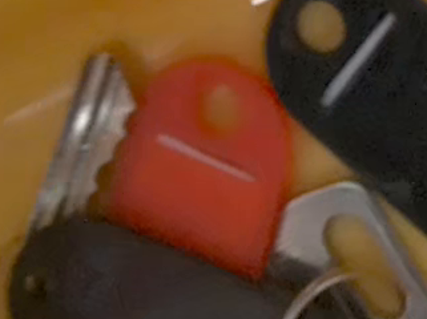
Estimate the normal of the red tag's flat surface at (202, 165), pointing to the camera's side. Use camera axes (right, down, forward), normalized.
x=-0.35, y=0.14, z=-0.93
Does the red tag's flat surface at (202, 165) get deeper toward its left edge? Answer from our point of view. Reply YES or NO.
YES
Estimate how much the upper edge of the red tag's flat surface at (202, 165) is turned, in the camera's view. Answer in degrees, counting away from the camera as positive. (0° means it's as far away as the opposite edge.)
-9
